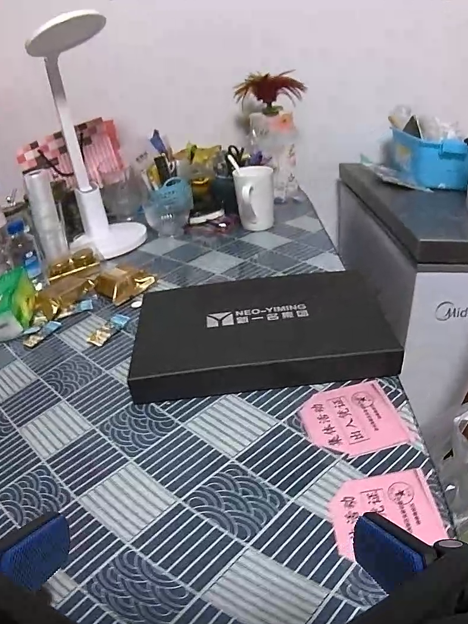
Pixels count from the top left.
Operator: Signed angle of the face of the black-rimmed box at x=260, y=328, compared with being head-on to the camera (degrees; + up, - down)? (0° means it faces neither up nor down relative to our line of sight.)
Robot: 55
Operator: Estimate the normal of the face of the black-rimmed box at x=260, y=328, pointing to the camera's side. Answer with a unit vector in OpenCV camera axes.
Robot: x=-0.10, y=-0.84, z=-0.54
